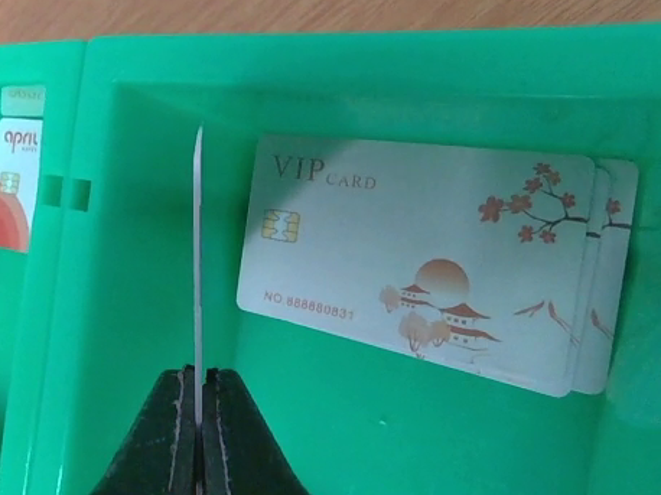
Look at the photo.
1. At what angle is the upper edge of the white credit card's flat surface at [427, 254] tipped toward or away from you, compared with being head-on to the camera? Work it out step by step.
Normal (right, down, forward): (-0.30, 0.05, -0.95)
Result: toward me by 4 deg
